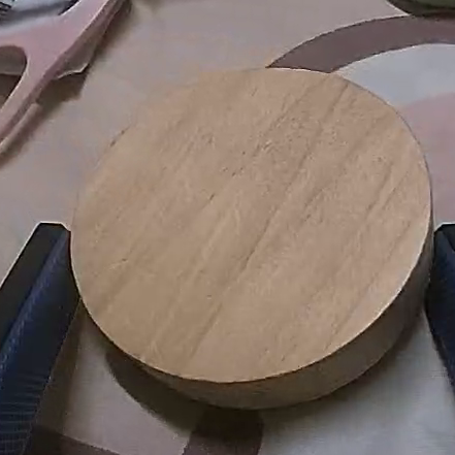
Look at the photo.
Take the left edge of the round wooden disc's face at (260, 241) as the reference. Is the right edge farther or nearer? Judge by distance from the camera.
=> nearer
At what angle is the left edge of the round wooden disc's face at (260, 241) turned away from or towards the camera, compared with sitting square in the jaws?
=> 11° away from the camera
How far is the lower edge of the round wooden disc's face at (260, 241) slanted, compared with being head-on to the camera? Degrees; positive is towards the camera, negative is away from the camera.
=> 24
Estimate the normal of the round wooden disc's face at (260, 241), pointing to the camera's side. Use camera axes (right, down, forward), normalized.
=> (-0.23, -0.42, -0.88)
